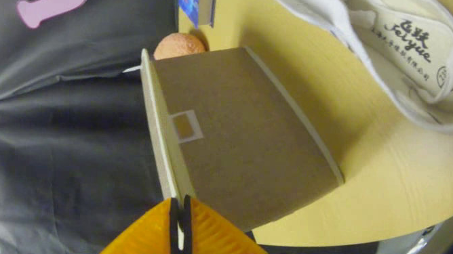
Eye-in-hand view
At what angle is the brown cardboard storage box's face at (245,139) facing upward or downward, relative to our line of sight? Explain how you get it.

Normal (right, down, forward): x=0.17, y=-0.54, z=-0.82
Result: 30 degrees upward

